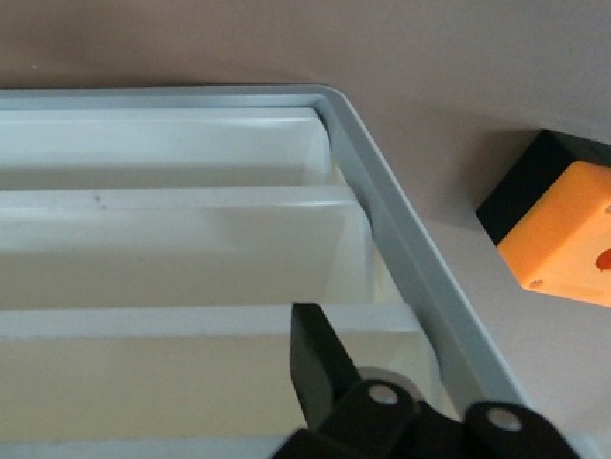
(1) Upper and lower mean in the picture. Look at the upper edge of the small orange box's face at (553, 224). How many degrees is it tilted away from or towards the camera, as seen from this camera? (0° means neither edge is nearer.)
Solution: Away from the camera by 9 degrees.
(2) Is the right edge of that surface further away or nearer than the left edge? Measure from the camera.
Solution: Nearer.
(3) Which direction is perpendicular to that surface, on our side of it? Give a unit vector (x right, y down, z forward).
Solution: [-0.87, -0.14, -0.47]
